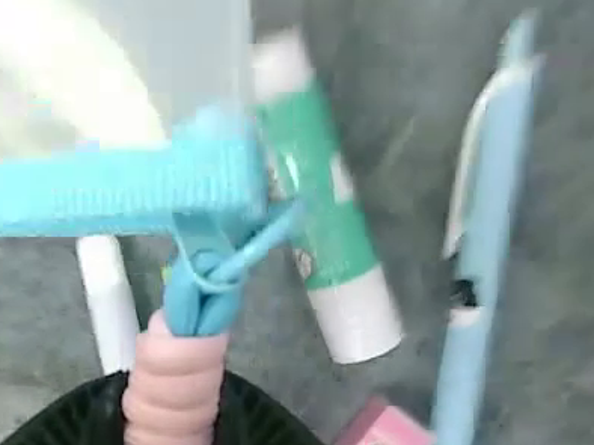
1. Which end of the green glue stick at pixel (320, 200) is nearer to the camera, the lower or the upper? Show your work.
Ends: upper (272, 33); lower (366, 360)
Axis, lower to upper (right, down, forward): x=-0.29, y=-0.94, z=-0.18
Result: Upper
